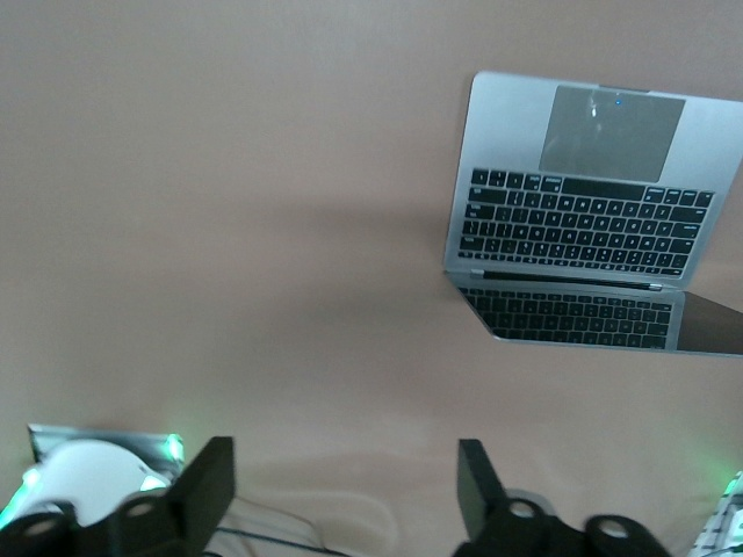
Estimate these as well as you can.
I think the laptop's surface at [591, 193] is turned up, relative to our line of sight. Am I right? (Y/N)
N

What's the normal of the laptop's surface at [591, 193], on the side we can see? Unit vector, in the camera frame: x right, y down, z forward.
(0.03, 0.39, -0.92)

